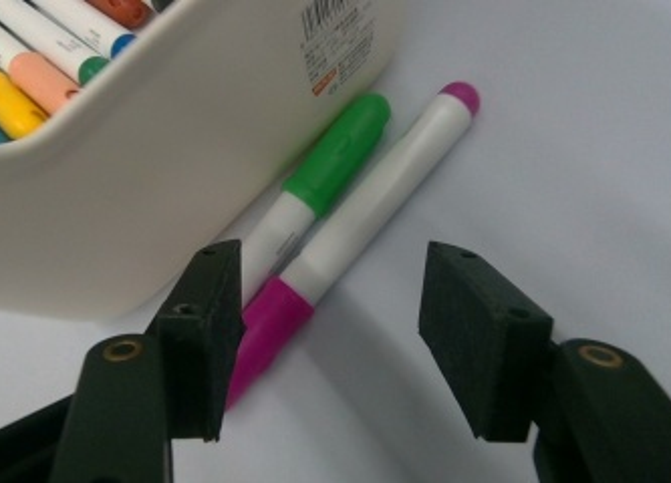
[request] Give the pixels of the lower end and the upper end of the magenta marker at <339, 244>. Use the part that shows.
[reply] <213, 393> and <472, 86>
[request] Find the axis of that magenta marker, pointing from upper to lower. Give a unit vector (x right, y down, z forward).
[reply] (-0.63, 0.75, -0.20)
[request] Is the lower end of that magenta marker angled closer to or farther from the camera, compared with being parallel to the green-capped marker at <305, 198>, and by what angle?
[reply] 4° closer to the camera
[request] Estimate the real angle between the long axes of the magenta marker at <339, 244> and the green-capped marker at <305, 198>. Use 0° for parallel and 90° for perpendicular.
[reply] 5°
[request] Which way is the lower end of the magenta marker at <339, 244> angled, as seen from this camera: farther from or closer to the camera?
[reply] Closer to the camera
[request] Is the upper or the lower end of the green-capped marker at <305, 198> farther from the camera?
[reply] The upper end
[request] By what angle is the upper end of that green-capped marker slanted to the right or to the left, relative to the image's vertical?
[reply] 38° to the right
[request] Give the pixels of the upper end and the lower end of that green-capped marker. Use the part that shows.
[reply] <385, 98> and <230, 293>
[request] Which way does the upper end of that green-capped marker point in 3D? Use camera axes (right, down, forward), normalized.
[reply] (0.61, -0.78, 0.13)
